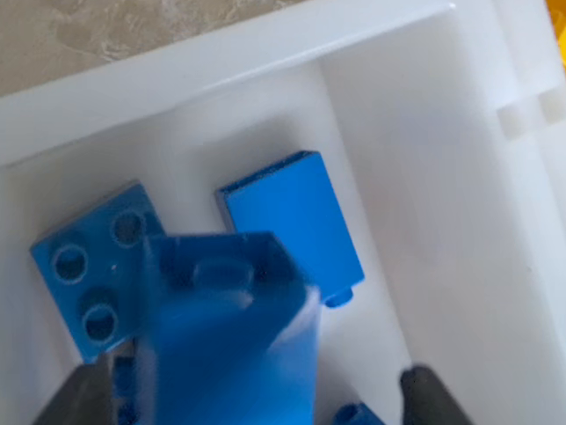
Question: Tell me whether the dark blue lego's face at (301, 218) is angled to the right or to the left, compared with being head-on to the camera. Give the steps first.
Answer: Normal (right, down, forward): (0.25, 0.08, -0.96)
Result: right

